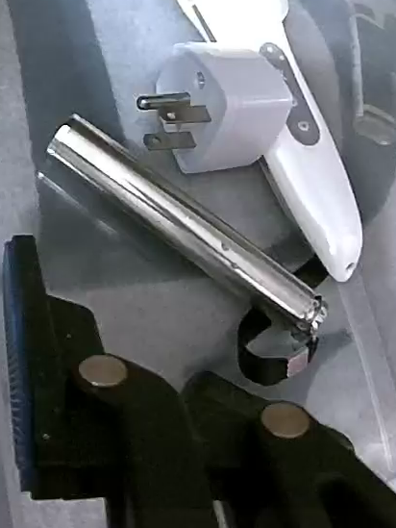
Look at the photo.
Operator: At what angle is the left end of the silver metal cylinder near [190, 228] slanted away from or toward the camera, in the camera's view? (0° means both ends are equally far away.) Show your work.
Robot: Ends: left [55, 133]; right [322, 324]
Axis, right to left (right, down, forward): x=-0.80, y=-0.57, z=-0.18
Result: 8 degrees toward
